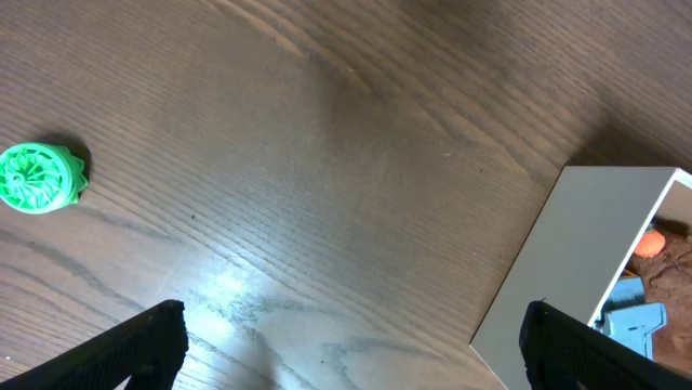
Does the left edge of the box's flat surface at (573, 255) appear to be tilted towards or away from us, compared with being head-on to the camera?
away from us
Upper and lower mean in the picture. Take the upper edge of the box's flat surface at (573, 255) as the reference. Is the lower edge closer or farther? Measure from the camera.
closer
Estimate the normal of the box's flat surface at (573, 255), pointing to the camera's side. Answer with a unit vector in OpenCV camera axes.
x=-0.89, y=-0.45, z=-0.08
